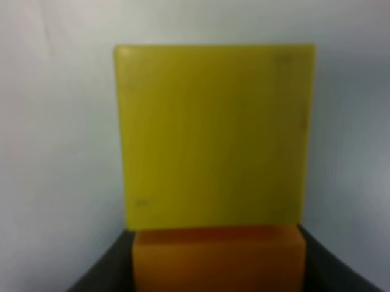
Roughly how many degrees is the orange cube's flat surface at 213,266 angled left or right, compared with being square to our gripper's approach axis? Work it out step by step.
Normal (right, down, forward): [0.04, 0.32, -0.95]
Fingers: [-0.03, -0.38, 0.92]
Result: right by 1°
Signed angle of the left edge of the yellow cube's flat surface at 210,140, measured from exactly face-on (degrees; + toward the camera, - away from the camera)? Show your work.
Normal (right, down, forward): [0.10, 0.34, -0.94]
Result: 9
